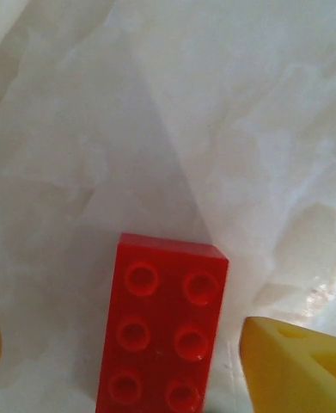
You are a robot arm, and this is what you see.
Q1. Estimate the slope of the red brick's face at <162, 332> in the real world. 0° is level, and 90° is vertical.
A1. 0°

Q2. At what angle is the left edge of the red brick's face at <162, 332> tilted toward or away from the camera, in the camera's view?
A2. toward by 4°

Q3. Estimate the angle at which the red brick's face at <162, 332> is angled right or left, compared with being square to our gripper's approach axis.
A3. left by 3°

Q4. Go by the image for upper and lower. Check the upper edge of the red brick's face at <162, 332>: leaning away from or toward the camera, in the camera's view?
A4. toward

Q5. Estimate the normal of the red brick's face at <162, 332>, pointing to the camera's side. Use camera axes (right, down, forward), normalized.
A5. x=0.09, y=0.10, z=-0.99

